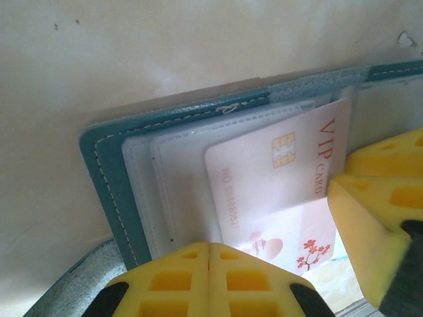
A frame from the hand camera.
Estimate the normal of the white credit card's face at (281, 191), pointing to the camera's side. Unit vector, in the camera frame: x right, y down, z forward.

[0.38, 0.39, -0.84]

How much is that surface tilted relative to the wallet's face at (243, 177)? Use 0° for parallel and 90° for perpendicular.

1 deg

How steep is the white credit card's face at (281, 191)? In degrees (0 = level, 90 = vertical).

3 deg

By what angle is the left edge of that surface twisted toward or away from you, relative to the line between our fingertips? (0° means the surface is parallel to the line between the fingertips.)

Toward by 22 deg

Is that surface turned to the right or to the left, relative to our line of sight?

Right

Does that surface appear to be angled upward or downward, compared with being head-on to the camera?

Down

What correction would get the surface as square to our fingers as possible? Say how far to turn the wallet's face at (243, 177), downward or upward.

Turn it down by 1 deg

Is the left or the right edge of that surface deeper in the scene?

Right

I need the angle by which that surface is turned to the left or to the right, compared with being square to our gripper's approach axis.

Right by 20 deg

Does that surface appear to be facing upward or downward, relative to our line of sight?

Down

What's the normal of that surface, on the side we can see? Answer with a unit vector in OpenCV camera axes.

[0.36, 0.38, -0.85]

